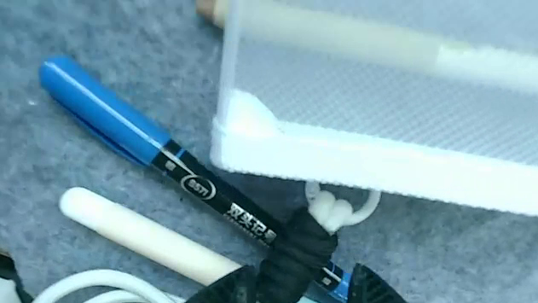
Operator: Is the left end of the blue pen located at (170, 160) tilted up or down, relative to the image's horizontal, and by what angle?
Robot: up by 35°
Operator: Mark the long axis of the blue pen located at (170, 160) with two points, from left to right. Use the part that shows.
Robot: (38, 69) and (277, 235)
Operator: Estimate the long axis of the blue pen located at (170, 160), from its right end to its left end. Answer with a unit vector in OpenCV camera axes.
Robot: x=-0.79, y=-0.59, z=-0.13
